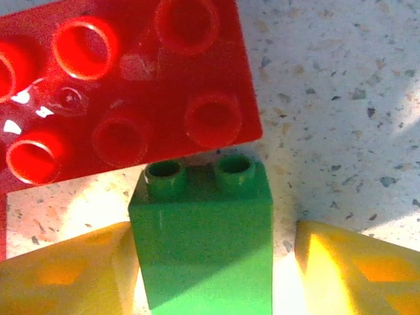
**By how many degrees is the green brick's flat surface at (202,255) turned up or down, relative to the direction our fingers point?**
4° up

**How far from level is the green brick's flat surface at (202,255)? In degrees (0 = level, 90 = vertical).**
1°

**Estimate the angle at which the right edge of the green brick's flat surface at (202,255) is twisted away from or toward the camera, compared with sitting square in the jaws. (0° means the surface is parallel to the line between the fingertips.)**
0°

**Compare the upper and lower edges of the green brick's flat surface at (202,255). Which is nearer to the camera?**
upper

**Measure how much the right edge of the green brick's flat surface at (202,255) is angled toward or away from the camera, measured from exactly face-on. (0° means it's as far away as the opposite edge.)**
3° toward

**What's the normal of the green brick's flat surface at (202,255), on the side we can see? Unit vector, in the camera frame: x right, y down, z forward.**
[-0.02, 0.49, -0.87]

